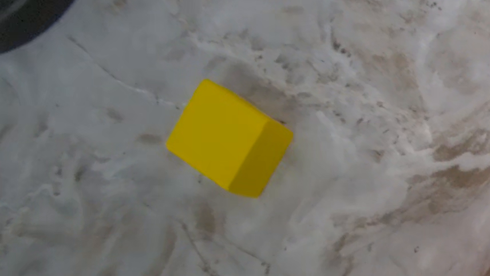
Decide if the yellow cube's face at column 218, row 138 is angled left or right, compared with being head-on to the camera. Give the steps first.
Normal (right, down, forward): [-0.64, -0.21, -0.74]
Result: Left.
